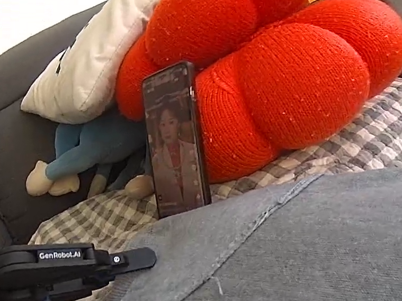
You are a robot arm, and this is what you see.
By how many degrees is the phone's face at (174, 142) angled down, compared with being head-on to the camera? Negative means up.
4
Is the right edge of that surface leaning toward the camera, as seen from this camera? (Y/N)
Y
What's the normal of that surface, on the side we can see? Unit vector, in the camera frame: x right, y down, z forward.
[-0.69, 0.06, -0.72]
